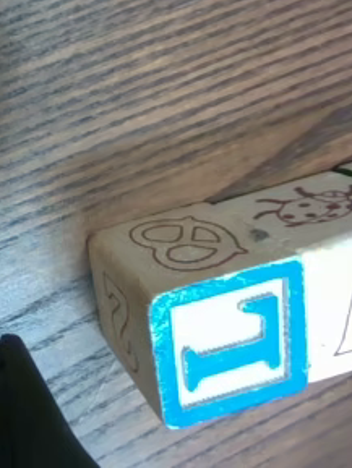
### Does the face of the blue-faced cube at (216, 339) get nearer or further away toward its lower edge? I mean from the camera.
further away

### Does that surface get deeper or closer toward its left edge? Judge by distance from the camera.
closer

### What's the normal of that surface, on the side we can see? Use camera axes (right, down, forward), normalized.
[0.47, 0.35, -0.81]

